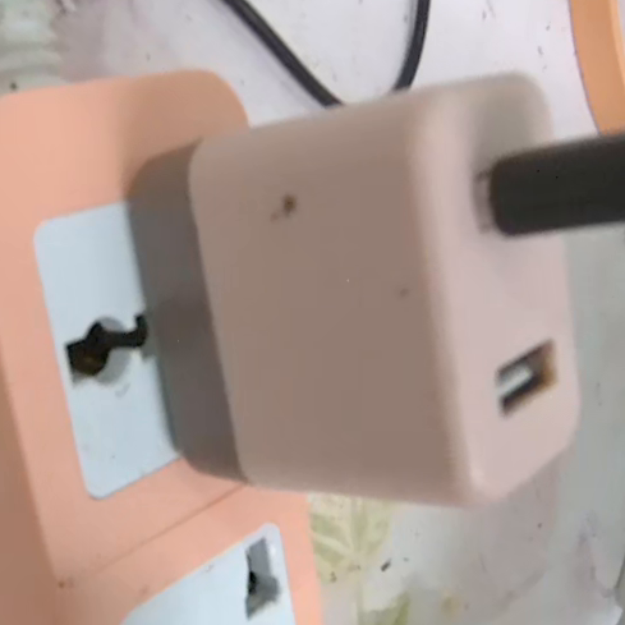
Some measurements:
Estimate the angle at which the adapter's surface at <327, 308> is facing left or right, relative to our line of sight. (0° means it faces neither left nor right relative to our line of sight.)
left by 36 degrees

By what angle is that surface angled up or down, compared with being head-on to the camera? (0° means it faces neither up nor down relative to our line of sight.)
down by 18 degrees

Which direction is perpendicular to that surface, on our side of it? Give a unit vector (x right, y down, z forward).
(-0.58, 0.25, -0.77)

